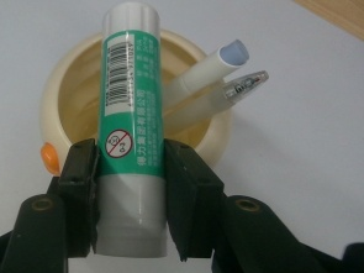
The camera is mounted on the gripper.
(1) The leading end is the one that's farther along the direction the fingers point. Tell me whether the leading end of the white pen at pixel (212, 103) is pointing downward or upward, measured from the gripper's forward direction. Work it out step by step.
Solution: Ends: left (164, 129); right (267, 73)
Axis, right to left (right, down, forward): (-0.74, 0.36, 0.57)
Fingers: (-0.28, -0.27, 0.92)
Result: Down
